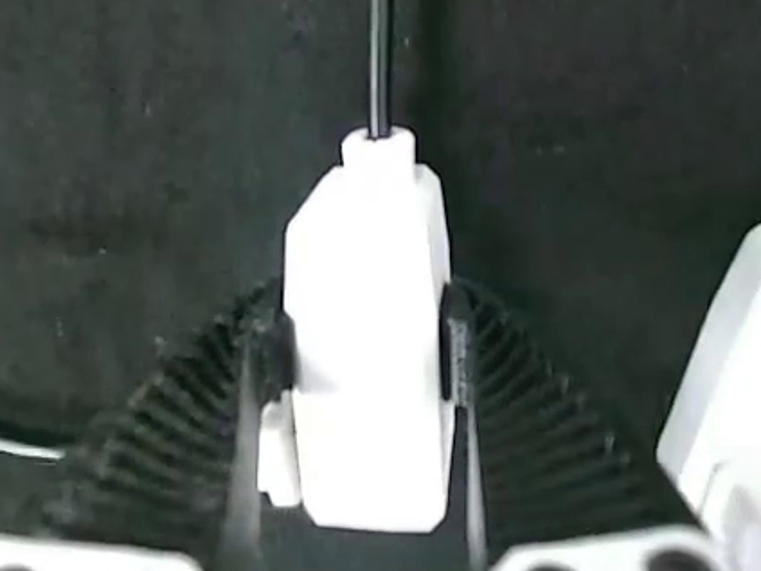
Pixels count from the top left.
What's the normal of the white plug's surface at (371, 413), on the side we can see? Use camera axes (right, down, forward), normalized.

x=-0.14, y=0.43, z=-0.89

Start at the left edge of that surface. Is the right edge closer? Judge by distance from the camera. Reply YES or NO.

YES

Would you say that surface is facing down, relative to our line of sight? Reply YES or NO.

YES

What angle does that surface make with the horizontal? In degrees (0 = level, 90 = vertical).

4°

